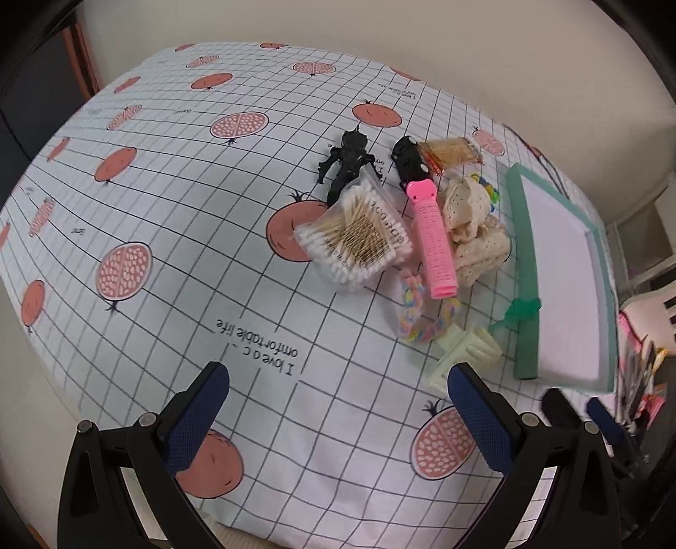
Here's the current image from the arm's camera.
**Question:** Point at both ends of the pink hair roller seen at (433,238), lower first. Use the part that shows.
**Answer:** (445,298) and (418,180)

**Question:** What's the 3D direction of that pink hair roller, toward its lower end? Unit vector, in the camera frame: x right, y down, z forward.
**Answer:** (0.00, 0.88, -0.47)

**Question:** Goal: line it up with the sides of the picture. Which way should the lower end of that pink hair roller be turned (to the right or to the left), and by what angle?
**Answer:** turn it left by 13°

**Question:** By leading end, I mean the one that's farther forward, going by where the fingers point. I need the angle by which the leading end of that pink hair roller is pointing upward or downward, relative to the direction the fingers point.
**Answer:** up by 50°

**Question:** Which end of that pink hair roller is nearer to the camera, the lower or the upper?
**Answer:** lower

